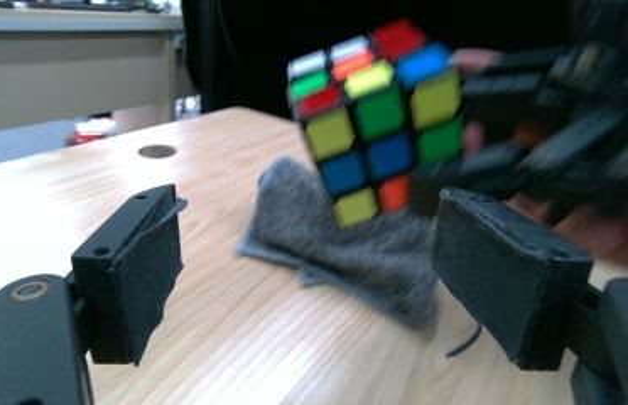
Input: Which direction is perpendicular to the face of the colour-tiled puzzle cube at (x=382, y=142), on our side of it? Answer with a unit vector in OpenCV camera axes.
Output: x=0.09, y=0.55, z=-0.83
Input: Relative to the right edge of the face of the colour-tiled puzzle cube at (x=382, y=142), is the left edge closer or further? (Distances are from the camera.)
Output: closer
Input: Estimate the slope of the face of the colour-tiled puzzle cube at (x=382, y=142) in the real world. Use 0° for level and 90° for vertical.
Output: 86°
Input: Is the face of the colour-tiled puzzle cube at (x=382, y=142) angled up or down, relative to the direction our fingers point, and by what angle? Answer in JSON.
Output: {"direction": "down", "degrees": 16}
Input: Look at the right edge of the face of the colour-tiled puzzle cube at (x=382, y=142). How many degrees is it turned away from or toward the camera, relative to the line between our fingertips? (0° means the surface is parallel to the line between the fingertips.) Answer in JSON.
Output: {"direction": "toward", "degrees": 1}
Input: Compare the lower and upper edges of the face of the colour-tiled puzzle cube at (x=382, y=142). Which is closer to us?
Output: the upper edge
